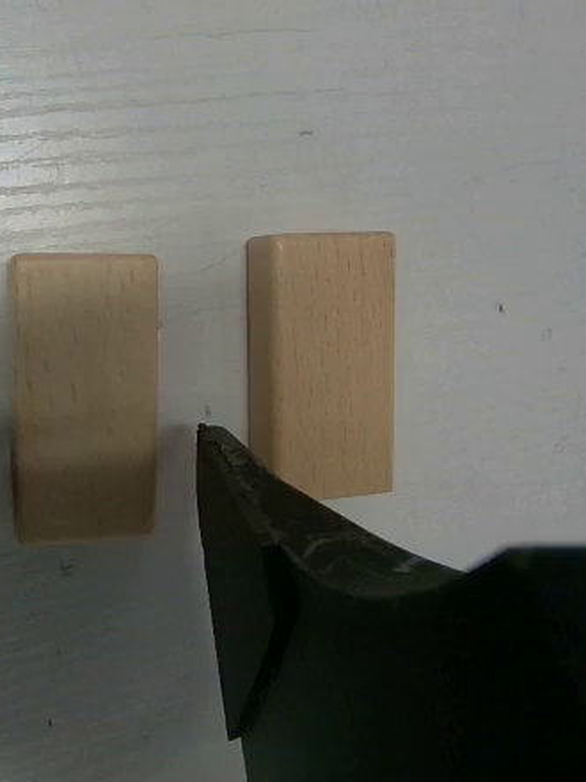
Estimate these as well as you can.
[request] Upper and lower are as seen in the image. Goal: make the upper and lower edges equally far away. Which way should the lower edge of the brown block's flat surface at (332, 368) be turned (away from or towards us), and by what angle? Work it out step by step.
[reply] Normal (right, down, forward): (0.43, 0.15, -0.89)
Result: Turn it towards us by 8°.
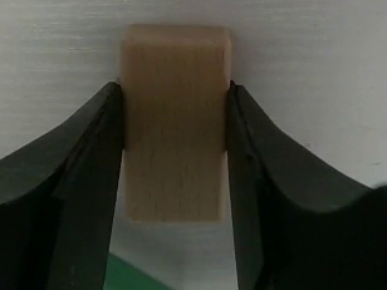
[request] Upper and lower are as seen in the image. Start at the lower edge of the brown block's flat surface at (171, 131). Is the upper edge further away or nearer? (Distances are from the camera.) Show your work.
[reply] Normal (right, down, forward): (0.00, 0.42, -0.91)
Result: Nearer.
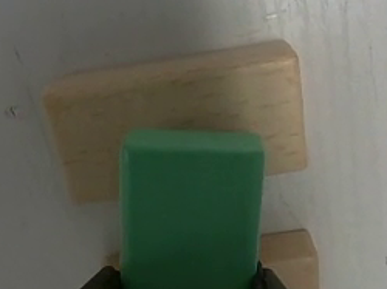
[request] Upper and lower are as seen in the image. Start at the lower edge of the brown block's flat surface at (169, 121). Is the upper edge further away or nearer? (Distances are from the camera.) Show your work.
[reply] Normal (right, down, forward): (0.04, 0.35, -0.94)
Result: Nearer.
